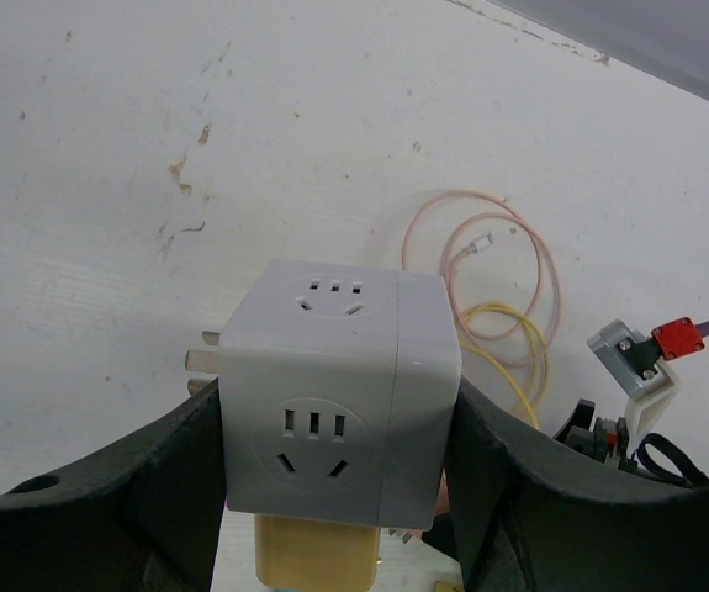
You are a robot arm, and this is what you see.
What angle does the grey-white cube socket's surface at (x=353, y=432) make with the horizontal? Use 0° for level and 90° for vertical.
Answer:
37°
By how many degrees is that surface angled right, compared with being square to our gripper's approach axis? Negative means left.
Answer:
-4
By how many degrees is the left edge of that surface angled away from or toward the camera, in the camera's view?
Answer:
6° away from the camera
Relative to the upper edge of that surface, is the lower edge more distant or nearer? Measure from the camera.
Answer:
more distant
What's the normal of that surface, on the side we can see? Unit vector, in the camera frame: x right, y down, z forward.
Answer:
[-0.08, 0.36, -0.93]
